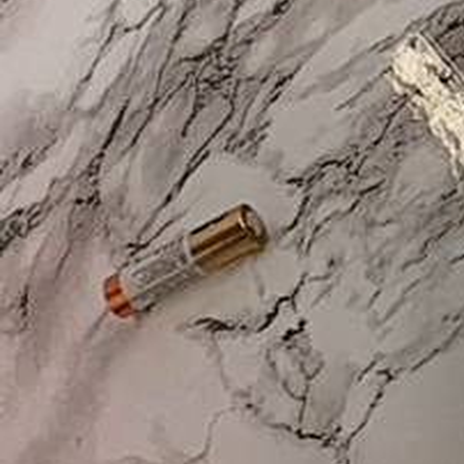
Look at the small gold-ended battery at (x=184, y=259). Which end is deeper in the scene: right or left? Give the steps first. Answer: Ends: right (x=261, y=218); left (x=107, y=303)
Axis, left to right (right, down, forward): [0.83, -0.41, -0.38]
Result: left
